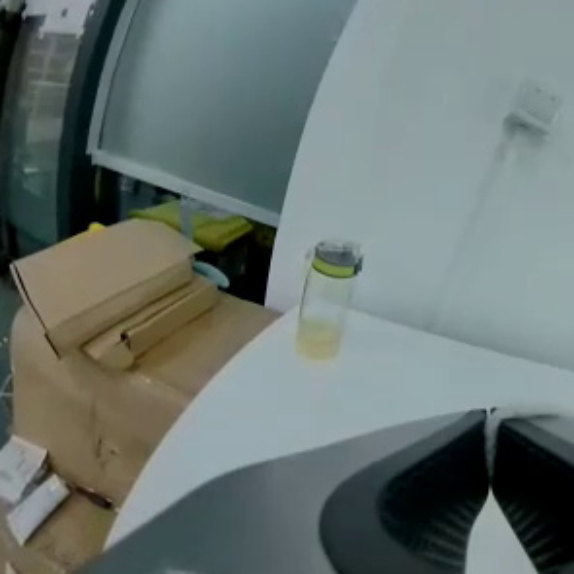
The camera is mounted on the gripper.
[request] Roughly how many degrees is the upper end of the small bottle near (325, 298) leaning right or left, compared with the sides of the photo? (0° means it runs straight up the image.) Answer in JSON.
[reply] {"direction": "right", "degrees": 13}
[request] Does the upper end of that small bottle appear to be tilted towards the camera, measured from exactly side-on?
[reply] yes
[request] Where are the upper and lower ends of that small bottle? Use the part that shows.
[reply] (341, 240) and (313, 359)
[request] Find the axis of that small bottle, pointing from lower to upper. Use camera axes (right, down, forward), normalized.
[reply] [0.16, -0.87, -0.46]
